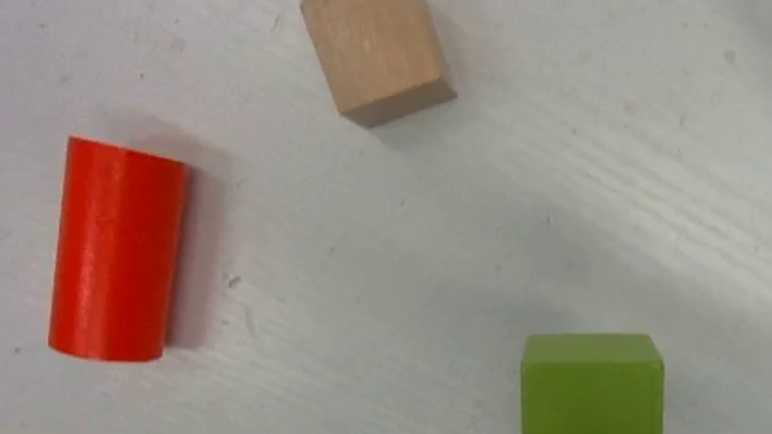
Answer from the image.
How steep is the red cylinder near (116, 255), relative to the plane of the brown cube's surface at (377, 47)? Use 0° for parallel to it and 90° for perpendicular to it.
1°
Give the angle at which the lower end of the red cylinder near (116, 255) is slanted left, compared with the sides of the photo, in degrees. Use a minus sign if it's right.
5
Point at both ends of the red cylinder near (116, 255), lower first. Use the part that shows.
(107, 361) and (126, 147)
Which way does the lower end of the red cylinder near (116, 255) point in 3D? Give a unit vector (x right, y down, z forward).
x=-0.19, y=0.98, z=0.04
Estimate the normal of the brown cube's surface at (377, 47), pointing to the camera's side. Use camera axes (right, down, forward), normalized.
x=-0.23, y=-0.02, z=-0.97
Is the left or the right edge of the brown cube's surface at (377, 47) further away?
left
